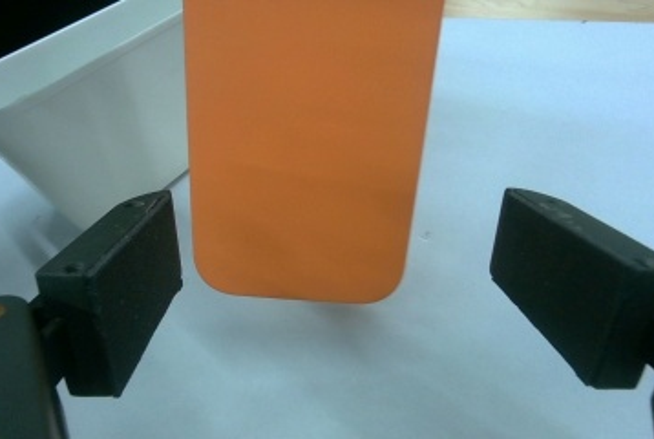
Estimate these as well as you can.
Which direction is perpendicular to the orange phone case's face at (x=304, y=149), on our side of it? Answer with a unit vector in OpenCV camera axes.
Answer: (-0.02, 0.34, -0.94)
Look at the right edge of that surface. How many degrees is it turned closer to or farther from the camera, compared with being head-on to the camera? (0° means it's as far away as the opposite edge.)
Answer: 5 deg closer to the camera.
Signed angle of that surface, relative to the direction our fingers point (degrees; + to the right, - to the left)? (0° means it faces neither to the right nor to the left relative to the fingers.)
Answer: -4
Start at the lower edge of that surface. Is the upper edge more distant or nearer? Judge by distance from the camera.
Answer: Nearer.
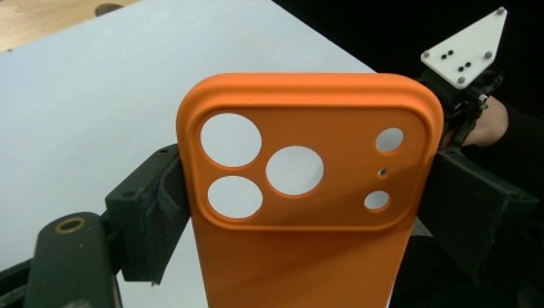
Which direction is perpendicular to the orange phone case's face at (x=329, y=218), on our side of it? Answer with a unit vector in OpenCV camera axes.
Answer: (-0.03, 0.43, -0.90)
